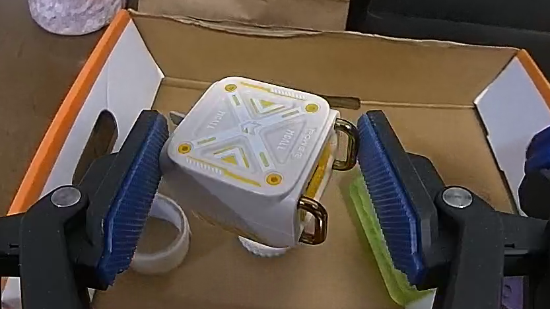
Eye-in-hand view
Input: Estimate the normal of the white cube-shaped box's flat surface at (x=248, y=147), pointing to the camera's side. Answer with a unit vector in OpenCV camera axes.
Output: x=-0.02, y=-0.49, z=-0.87
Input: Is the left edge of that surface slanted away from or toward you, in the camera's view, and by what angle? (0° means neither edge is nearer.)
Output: away by 5°
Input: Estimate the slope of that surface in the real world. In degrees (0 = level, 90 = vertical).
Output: 12°
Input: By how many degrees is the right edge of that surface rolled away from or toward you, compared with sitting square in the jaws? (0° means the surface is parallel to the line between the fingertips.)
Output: toward by 4°
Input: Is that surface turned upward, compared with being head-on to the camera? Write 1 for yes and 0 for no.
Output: 1
